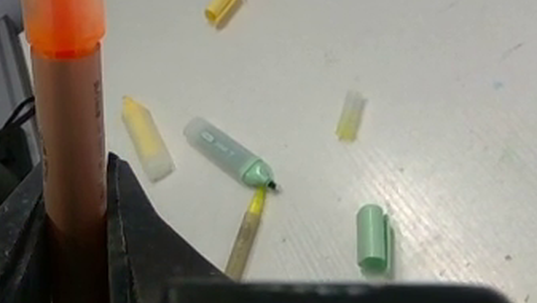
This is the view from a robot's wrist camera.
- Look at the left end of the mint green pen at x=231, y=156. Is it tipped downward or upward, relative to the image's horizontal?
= Upward
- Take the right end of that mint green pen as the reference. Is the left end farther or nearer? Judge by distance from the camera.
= Farther
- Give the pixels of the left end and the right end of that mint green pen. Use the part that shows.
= x=187, y=124 and x=277, y=189
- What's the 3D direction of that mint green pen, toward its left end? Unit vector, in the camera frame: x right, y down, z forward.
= (-0.71, -0.48, 0.51)
